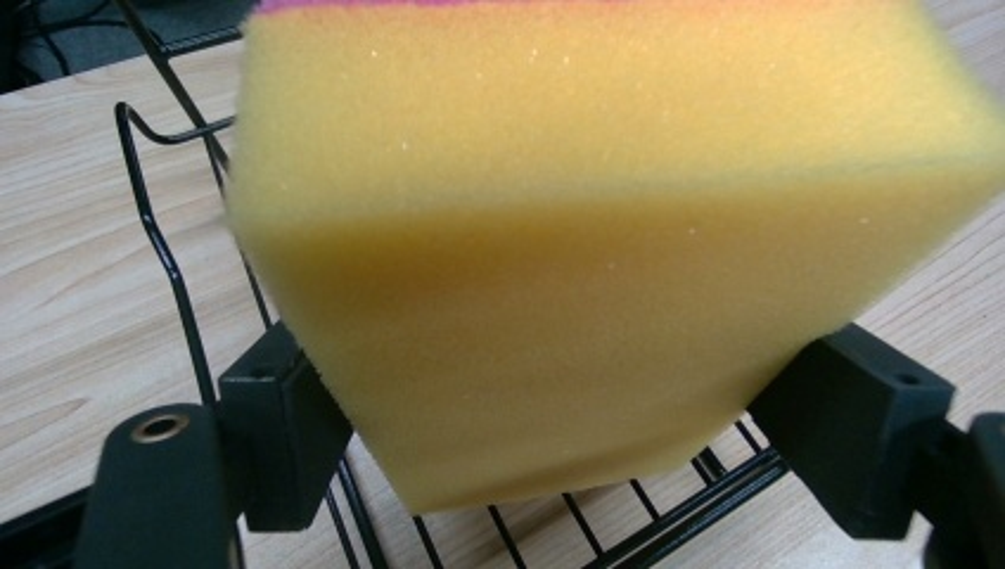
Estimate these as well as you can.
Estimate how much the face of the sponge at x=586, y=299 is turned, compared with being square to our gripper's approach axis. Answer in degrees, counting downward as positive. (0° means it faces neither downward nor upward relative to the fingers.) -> 38
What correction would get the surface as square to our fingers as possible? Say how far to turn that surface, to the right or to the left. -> Turn it 11° left
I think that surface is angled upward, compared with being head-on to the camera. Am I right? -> No
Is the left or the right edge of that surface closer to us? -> Left
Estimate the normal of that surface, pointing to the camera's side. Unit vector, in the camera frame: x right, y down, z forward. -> [0.15, 0.82, -0.56]
